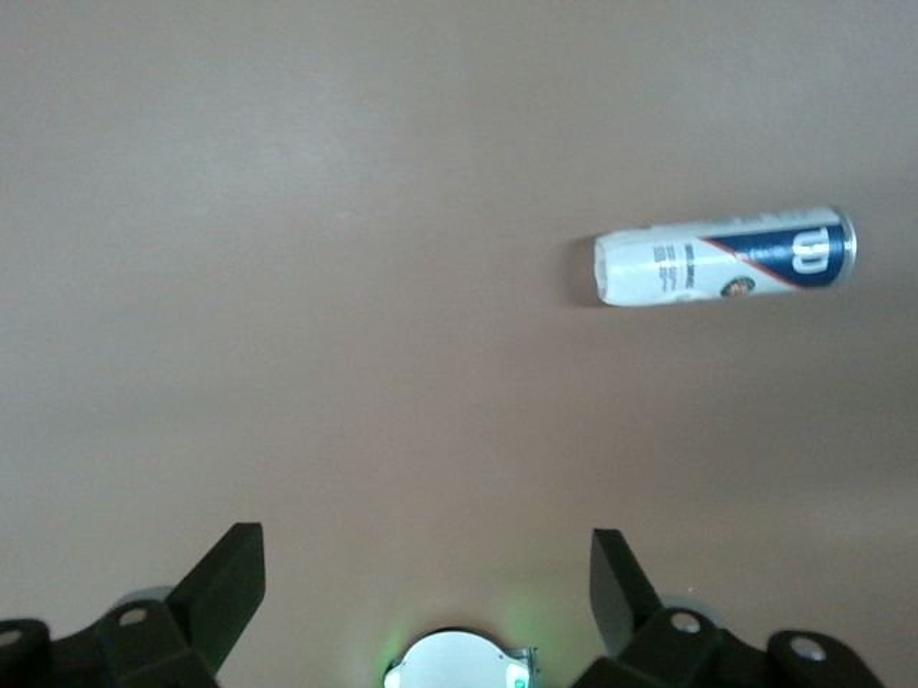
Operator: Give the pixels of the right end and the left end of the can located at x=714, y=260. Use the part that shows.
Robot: x=855, y=245 and x=595, y=274
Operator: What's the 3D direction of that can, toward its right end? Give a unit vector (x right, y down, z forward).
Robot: [0.99, -0.11, -0.08]
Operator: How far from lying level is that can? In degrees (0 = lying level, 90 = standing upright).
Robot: 1 degree.
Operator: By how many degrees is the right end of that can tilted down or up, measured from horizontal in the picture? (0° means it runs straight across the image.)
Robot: Up by 6 degrees.
